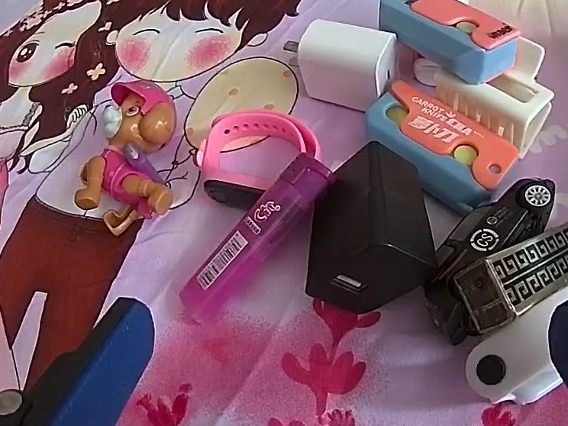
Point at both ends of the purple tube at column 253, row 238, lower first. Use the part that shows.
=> column 187, row 314 and column 320, row 162
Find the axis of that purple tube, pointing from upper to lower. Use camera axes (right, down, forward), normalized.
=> [-0.66, 0.75, 0.06]
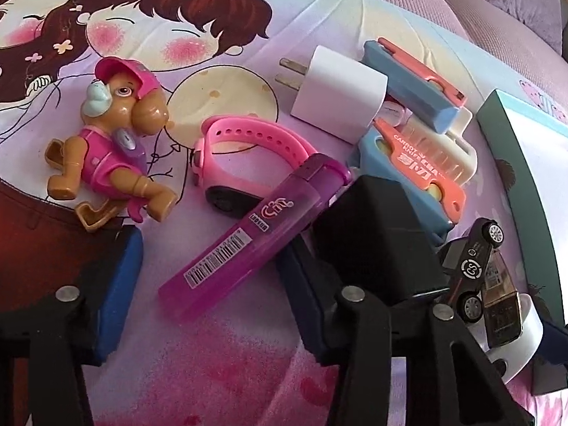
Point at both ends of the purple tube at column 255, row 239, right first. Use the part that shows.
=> column 338, row 159 and column 166, row 312
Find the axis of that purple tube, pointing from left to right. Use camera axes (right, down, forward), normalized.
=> [0.72, -0.67, 0.18]
